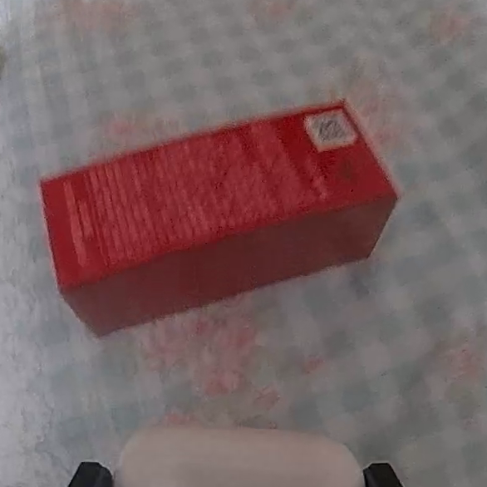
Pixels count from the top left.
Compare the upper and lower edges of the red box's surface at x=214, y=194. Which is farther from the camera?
the upper edge
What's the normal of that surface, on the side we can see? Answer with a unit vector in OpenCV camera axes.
[0.02, -0.44, -0.90]
